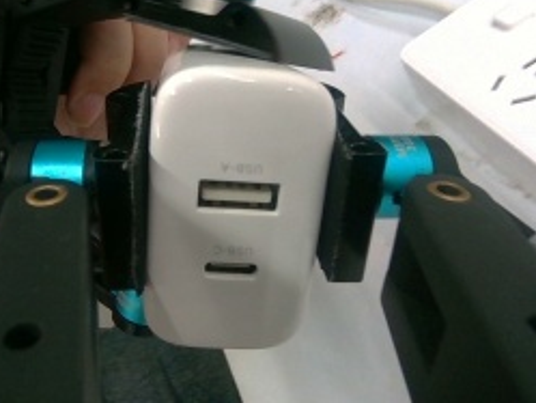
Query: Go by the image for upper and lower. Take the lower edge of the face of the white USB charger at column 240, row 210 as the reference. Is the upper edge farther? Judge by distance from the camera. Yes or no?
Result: No
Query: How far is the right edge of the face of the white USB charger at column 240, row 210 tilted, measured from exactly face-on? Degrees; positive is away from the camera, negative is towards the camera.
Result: 5
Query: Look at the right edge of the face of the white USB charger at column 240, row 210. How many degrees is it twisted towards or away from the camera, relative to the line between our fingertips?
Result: 2° towards
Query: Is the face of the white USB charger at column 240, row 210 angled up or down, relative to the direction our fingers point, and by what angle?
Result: 4° up
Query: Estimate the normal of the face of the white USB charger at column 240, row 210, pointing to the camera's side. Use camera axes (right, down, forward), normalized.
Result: x=0.14, y=0.35, z=-0.93
